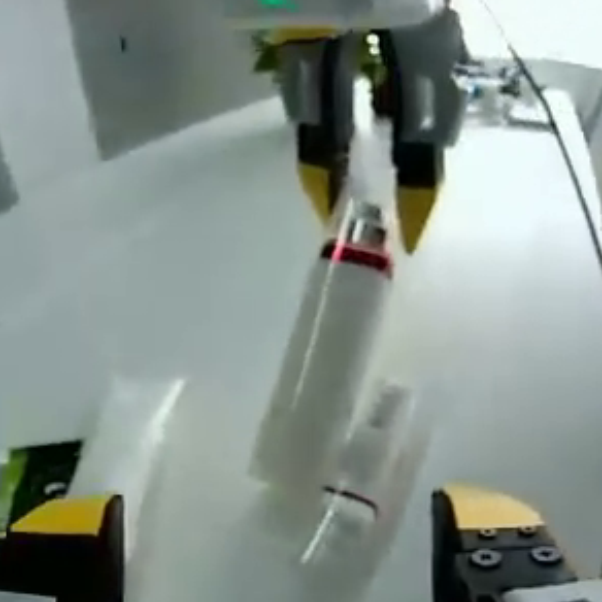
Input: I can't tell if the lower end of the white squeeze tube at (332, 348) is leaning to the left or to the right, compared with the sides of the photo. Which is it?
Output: to the left
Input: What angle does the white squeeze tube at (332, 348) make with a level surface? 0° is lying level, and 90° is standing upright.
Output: 34°
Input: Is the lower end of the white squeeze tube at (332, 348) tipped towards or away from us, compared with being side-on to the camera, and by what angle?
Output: 15° towards us
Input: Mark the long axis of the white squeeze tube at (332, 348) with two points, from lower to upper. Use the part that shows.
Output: (292, 492) and (365, 202)
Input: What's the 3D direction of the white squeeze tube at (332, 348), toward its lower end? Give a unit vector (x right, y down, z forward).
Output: (-0.25, 0.92, -0.31)
